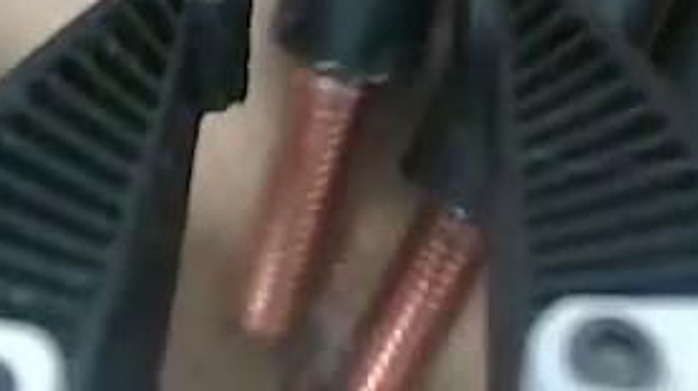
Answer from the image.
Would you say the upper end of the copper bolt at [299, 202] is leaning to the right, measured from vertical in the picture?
yes
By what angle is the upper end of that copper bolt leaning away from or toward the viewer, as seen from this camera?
toward by 15 degrees
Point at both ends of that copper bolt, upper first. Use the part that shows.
[329, 74] and [268, 341]
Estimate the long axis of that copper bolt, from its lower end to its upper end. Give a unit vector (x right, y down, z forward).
[0.22, -0.94, -0.24]
